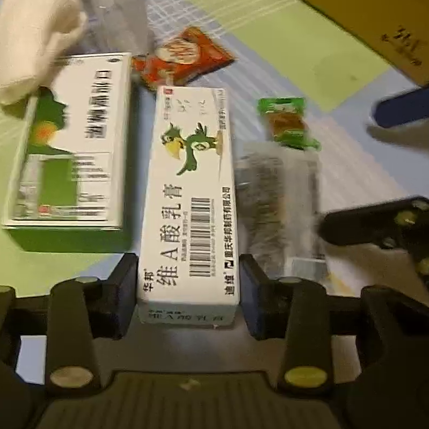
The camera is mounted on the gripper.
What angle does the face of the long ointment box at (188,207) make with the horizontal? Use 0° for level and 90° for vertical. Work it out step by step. Normal (right, down, forward): (0.06, -0.48, -0.88)
Up: (0.10, -0.40, -0.91)
Result: 5°
